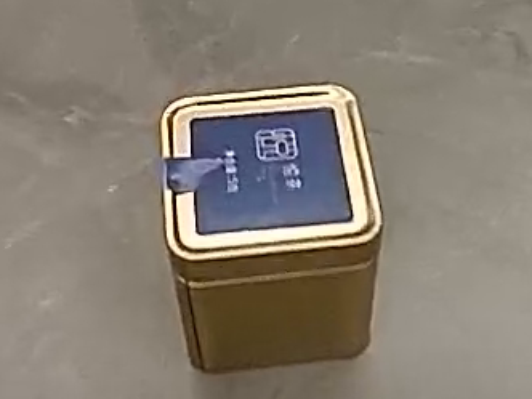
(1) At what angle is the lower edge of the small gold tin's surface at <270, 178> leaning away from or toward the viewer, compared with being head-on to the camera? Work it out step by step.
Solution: Normal (right, down, forward): [-0.02, -0.59, -0.81]
Result: Toward the viewer by 37 deg.
